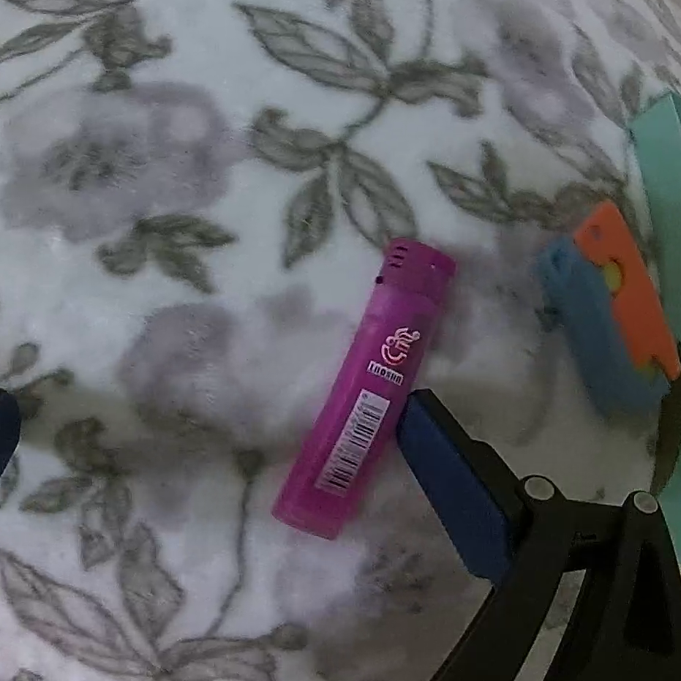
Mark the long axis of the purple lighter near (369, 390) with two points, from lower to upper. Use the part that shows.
(300, 529) and (424, 244)
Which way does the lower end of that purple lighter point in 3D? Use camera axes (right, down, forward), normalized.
[-0.39, 0.91, -0.14]
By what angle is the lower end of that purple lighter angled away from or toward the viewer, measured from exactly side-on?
toward by 4°
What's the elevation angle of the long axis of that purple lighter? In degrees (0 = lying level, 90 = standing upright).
1°
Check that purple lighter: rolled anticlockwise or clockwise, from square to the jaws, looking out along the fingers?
clockwise
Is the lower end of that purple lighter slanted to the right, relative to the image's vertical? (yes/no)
no
